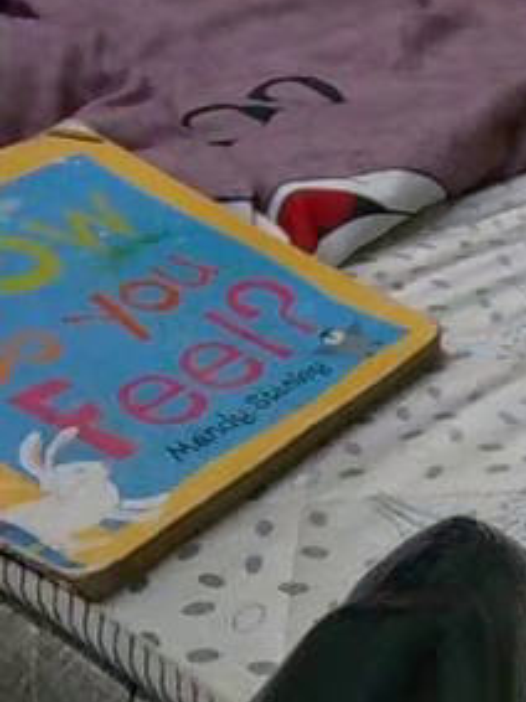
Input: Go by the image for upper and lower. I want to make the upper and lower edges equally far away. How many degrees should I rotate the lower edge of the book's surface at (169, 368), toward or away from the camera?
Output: turn it away from the camera by 50 deg
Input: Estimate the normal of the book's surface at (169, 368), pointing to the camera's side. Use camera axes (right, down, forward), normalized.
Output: (-0.04, -0.78, -0.63)
